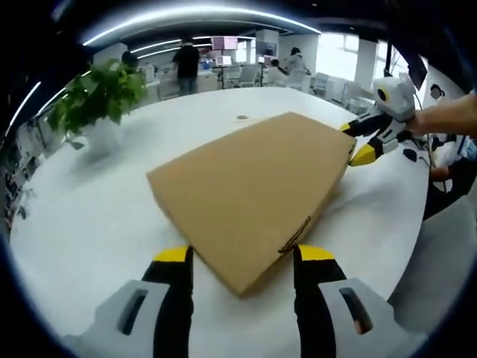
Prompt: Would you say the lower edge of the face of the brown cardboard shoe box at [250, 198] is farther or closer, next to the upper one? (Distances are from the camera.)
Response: Closer.

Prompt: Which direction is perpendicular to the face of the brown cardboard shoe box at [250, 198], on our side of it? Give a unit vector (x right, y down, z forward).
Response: [0.01, -0.72, -0.69]

